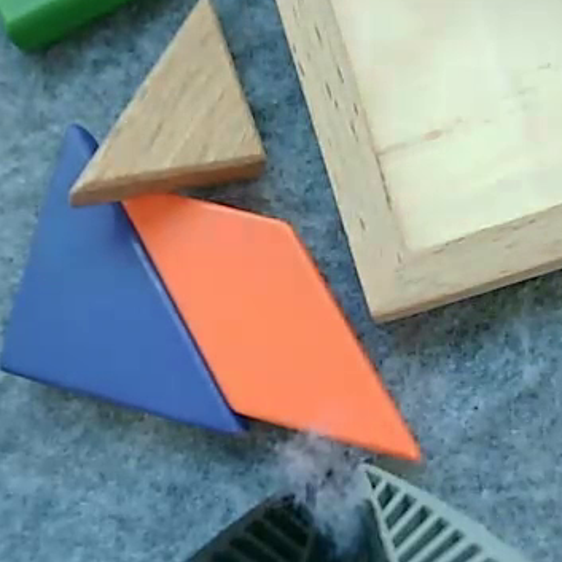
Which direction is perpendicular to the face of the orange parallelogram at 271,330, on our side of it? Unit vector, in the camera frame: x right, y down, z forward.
(-0.24, -0.18, -0.96)

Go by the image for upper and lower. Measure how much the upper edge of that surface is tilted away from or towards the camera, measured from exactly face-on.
Away by 7°.

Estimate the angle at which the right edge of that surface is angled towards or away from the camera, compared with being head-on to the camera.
Towards by 15°.

